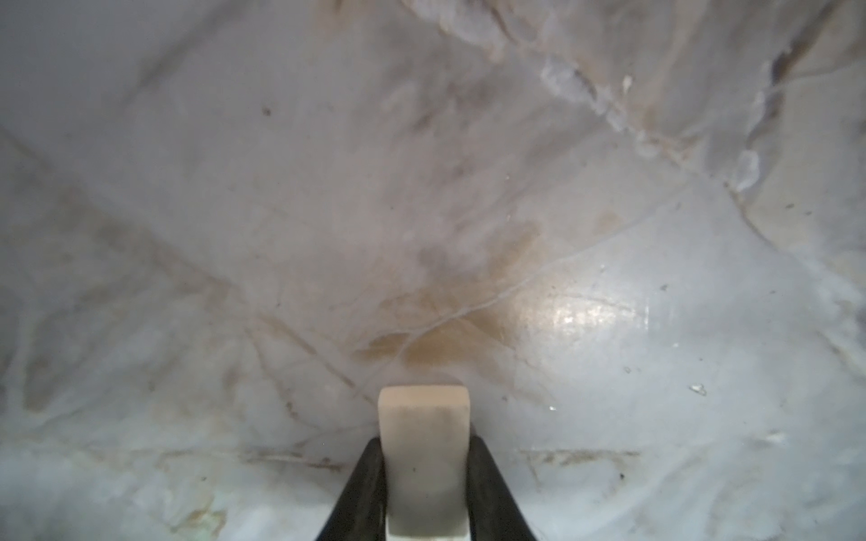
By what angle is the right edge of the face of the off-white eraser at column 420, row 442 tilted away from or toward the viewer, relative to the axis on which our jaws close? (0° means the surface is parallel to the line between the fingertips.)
away from the viewer by 4 degrees
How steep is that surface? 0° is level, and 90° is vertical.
17 degrees
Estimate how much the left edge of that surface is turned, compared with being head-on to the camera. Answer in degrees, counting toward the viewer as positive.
2
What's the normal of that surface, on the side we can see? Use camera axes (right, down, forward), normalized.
[0.07, -0.04, -1.00]
